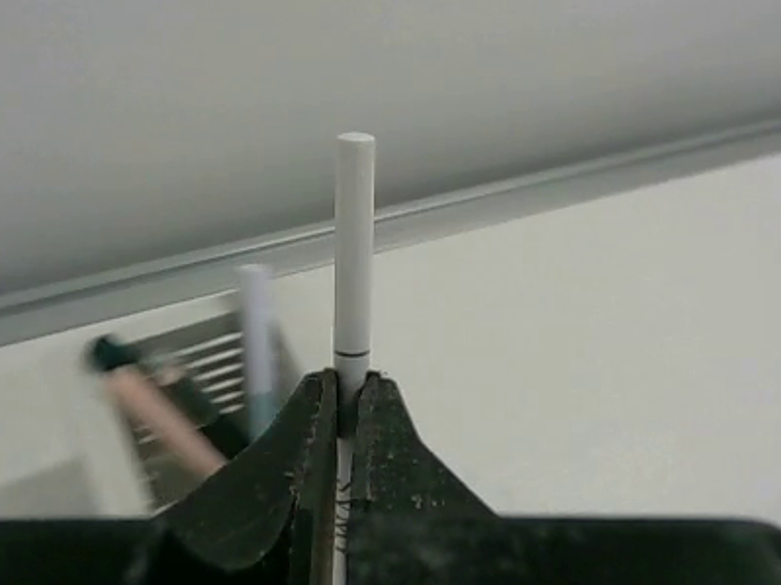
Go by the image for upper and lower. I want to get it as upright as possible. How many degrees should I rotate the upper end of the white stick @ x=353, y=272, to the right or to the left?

turn it to the right by 6 degrees

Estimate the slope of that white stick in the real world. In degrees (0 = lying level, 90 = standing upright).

59 degrees

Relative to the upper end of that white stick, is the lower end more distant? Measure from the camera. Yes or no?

yes

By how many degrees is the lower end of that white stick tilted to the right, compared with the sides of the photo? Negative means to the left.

-2

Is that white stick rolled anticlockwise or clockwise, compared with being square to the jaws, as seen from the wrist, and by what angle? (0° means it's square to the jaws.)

clockwise by 3 degrees

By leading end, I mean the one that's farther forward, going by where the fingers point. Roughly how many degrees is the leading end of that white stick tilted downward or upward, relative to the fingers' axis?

upward by 60 degrees

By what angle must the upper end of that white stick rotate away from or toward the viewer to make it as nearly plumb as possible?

turn it toward the viewer by 30 degrees

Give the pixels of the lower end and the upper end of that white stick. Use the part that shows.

x=350, y=410 and x=357, y=133

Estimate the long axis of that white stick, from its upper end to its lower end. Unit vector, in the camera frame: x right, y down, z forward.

(-0.04, 0.94, 0.33)

